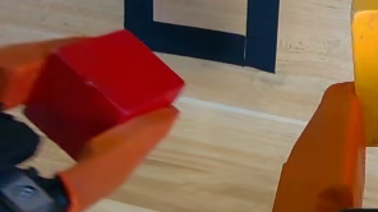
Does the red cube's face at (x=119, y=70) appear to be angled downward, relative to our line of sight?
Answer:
No.
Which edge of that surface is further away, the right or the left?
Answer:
Right.
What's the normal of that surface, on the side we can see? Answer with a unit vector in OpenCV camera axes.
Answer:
x=0.39, y=-0.63, z=-0.68
